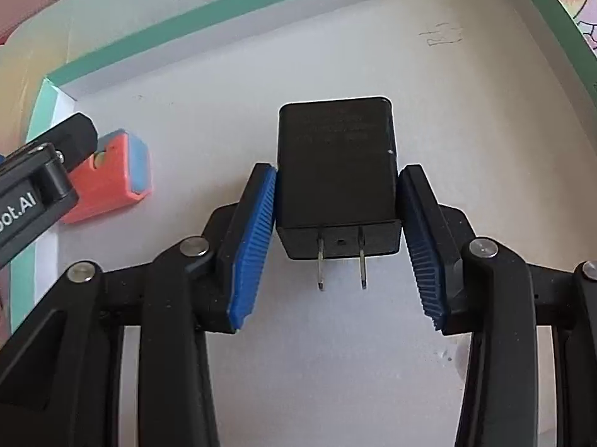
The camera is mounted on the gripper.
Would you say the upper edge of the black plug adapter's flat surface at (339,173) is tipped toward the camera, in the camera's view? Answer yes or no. no
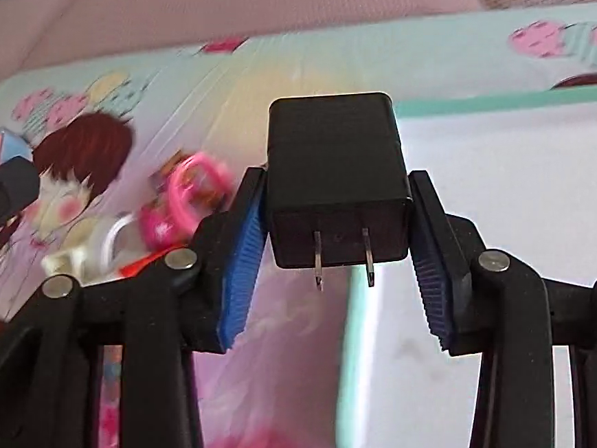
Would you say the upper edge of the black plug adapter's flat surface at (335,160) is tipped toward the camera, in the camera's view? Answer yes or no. no
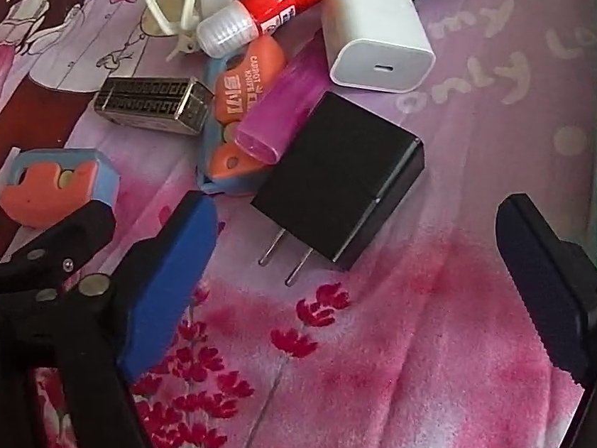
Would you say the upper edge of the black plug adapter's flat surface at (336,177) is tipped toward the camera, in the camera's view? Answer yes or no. no
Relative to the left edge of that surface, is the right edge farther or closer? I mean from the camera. closer
